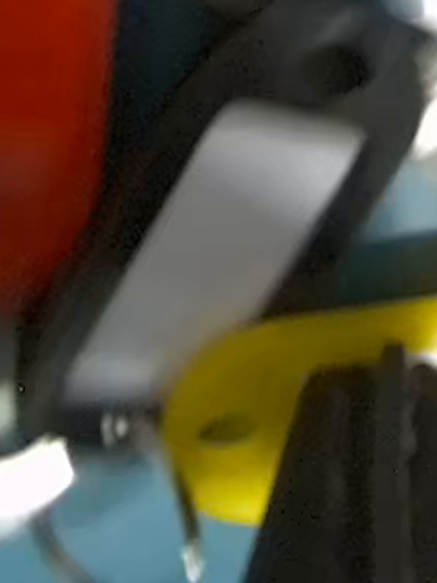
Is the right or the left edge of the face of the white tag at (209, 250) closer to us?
the left edge
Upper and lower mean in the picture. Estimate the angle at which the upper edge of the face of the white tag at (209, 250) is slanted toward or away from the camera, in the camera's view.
toward the camera by 44 degrees
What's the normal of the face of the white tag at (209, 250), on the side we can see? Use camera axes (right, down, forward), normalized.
x=0.17, y=0.70, z=-0.69
